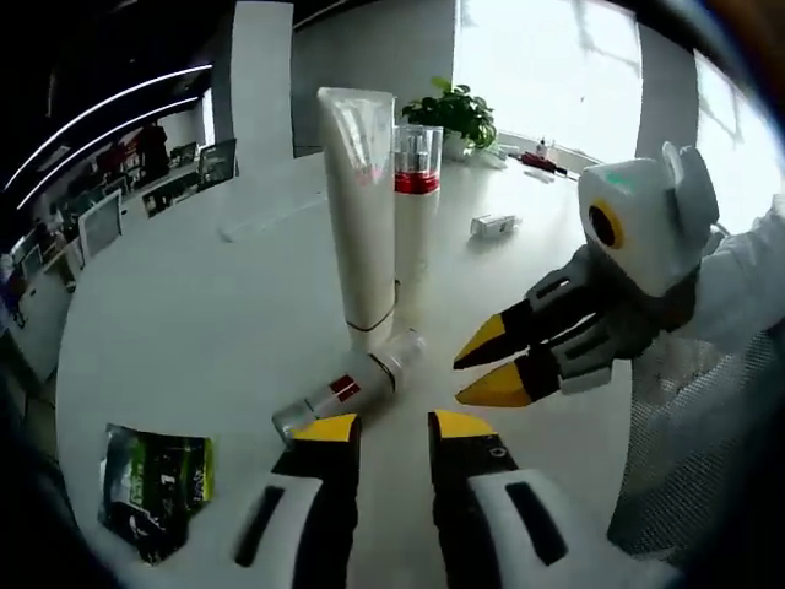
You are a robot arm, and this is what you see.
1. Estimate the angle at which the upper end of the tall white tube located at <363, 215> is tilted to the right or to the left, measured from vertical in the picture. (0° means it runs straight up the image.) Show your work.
Ends: upper <355, 85>; lower <376, 348>
Result: 5° to the left.
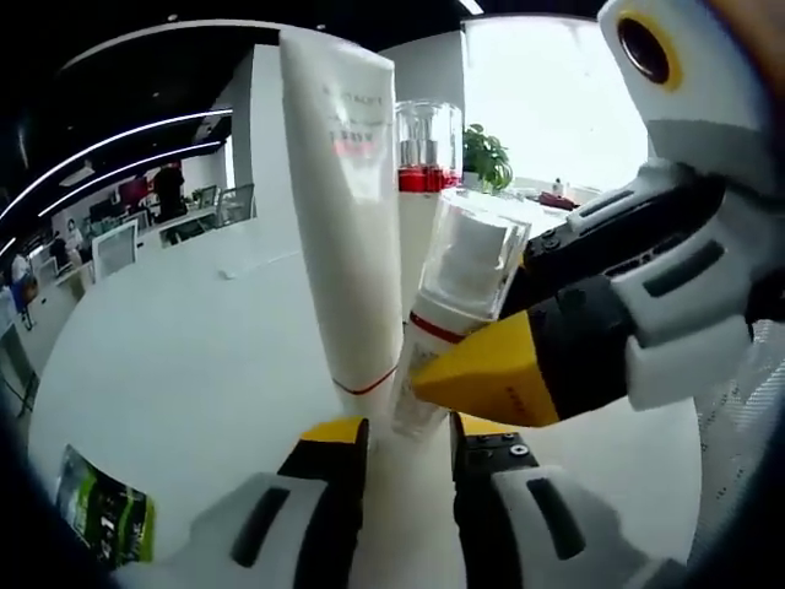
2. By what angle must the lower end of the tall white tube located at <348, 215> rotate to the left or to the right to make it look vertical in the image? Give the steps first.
Ends: lower <374, 415>; upper <340, 21>
Result: Turn it 5° to the left.
